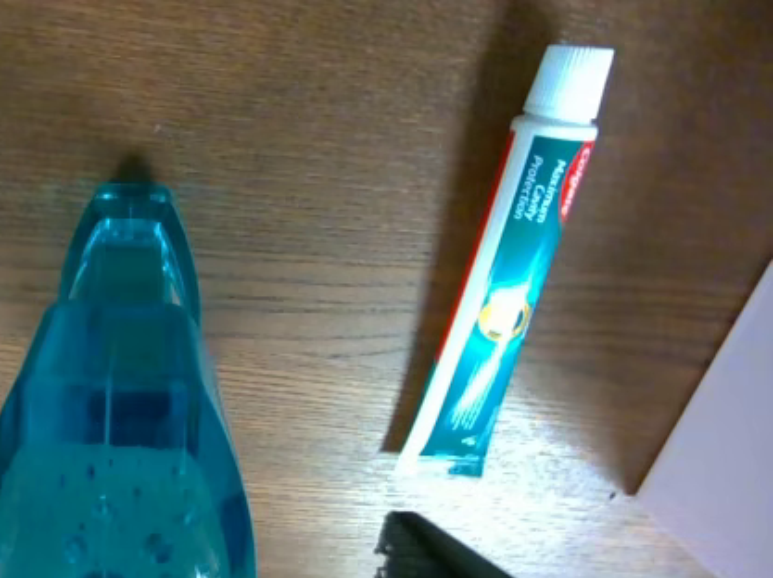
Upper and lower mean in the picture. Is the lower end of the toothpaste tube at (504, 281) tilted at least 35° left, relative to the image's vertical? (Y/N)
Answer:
N
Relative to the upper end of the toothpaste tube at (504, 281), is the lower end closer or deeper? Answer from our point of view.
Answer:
Deeper.
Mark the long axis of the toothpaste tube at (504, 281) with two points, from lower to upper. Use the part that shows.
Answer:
(439, 484) and (579, 46)
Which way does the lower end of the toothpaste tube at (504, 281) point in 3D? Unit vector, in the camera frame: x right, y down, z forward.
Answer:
(-0.18, 0.91, 0.37)
